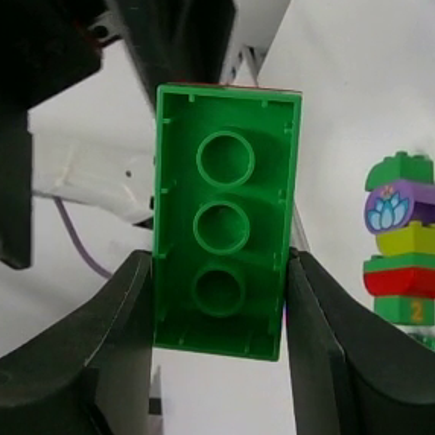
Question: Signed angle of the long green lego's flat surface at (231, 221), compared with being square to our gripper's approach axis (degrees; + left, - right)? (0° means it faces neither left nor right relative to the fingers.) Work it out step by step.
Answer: Normal (right, down, forward): x=-0.15, y=0.25, z=-0.96
Fingers: x=0.01, y=-0.80, z=0.60
Result: 10

